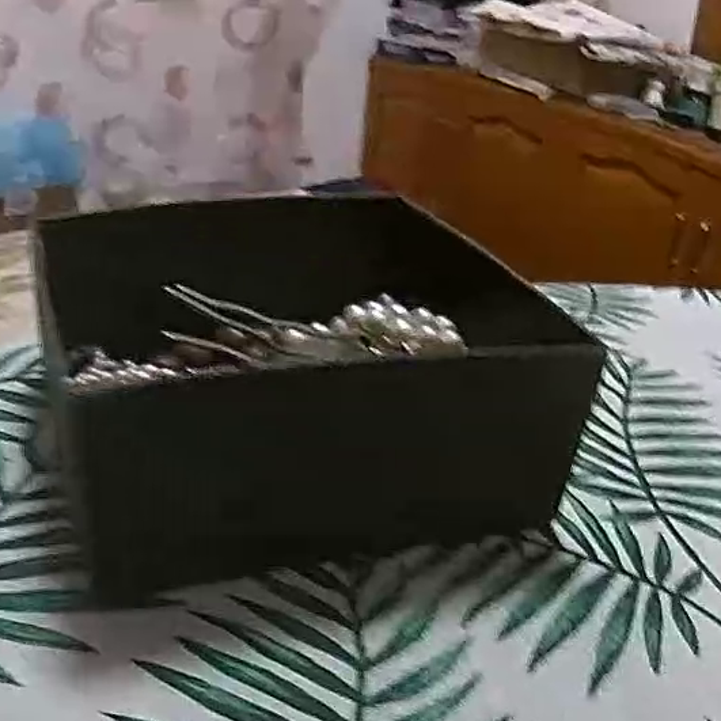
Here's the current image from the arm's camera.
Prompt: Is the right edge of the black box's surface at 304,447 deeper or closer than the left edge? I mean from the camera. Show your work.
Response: Normal (right, down, forward): [0.37, 0.46, -0.81]
Result: deeper

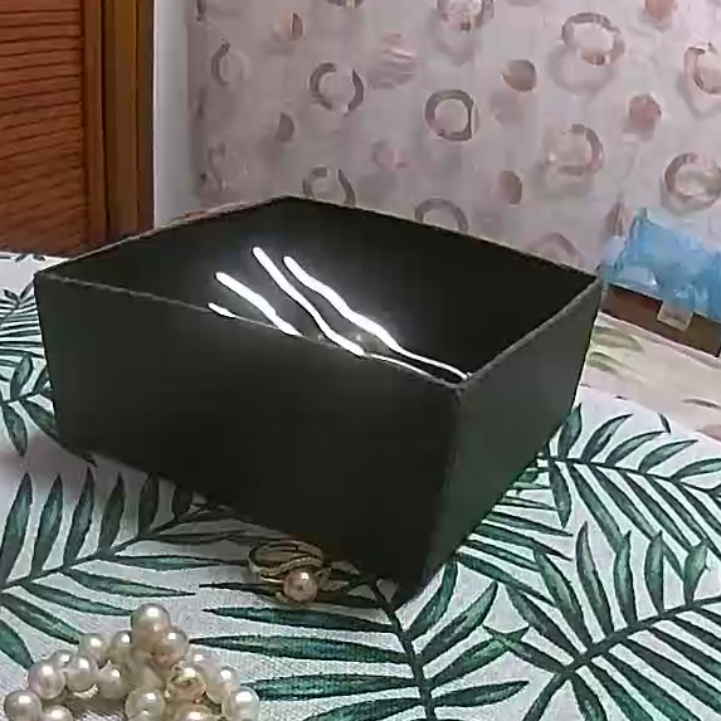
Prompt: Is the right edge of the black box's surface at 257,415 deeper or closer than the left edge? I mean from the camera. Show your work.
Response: Normal (right, down, forward): [-0.49, 0.31, -0.81]
Result: closer

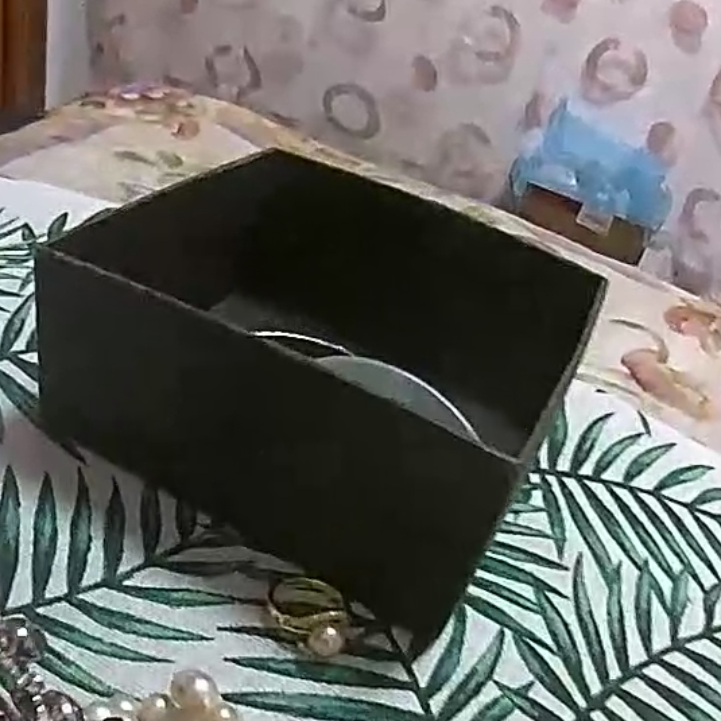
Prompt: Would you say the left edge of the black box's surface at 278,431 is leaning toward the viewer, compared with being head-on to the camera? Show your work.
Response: Normal (right, down, forward): [-0.41, 0.39, -0.83]
Result: no

